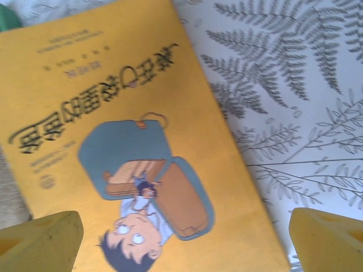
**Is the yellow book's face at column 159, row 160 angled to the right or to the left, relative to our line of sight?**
To the left

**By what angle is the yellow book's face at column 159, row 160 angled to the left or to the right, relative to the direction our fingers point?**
8° to the left

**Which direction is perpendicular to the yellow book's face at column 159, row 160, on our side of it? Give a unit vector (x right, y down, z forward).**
(-0.13, -0.06, -0.99)

